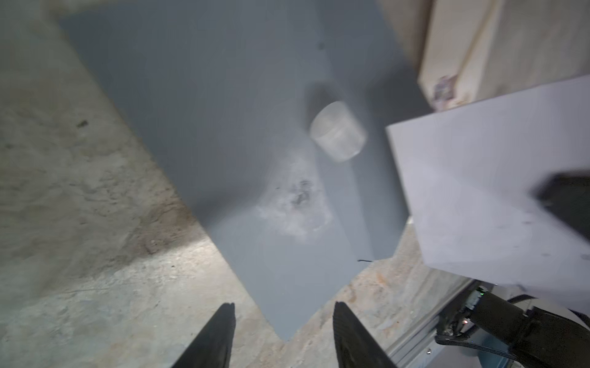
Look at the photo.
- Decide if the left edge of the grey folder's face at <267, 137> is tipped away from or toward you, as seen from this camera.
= Toward me
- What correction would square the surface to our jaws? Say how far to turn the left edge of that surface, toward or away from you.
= Turn it away from me by 27 deg
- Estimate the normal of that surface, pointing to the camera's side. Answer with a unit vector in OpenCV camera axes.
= x=0.50, y=0.25, z=-0.83
